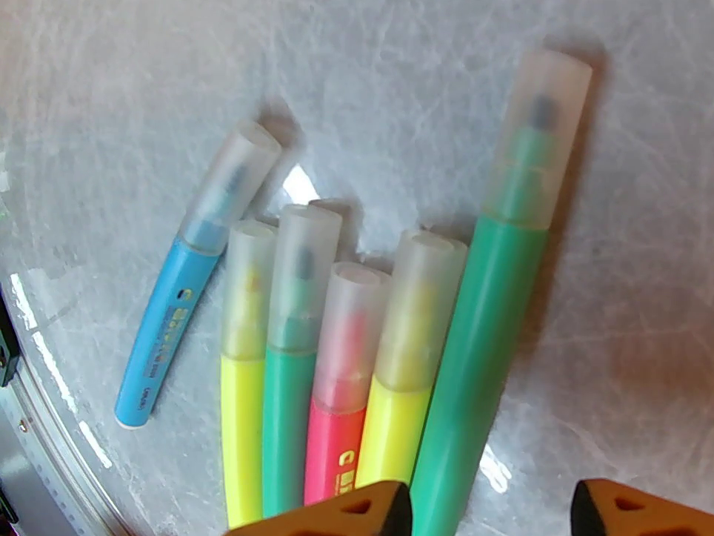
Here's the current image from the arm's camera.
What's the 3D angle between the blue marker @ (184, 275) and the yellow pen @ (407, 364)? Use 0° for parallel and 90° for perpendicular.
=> 27°.
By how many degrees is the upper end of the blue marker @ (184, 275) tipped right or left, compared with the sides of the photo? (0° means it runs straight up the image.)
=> 24° right.
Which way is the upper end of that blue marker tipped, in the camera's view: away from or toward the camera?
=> Toward.
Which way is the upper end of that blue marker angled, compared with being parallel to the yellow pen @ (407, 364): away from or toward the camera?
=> Toward.
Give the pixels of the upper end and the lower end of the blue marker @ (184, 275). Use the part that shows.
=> (262, 127) and (127, 428)
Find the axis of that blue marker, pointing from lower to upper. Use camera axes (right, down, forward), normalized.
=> [0.54, -0.73, -0.42]
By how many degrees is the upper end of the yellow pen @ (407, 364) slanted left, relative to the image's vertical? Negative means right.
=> -12
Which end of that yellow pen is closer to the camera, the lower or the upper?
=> Upper.
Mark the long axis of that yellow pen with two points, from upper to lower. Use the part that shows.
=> (436, 234) and (381, 492)
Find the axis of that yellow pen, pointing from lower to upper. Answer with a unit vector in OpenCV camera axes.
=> [0.19, -0.95, -0.23]
